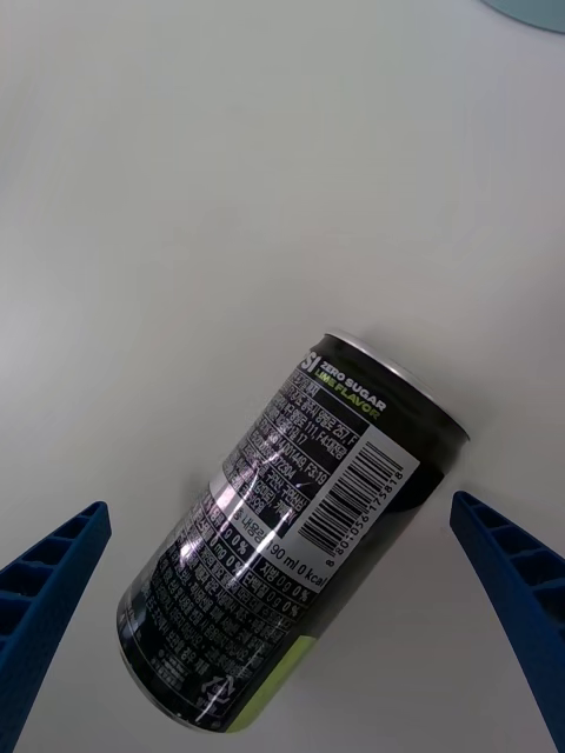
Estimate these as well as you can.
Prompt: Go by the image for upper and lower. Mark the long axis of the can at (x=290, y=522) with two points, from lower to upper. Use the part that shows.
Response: (x=155, y=704) and (x=402, y=368)

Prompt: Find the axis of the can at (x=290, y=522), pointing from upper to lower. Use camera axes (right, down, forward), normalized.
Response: x=-0.59, y=0.81, z=-0.01

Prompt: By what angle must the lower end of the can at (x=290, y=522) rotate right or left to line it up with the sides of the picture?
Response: turn it 36 deg right

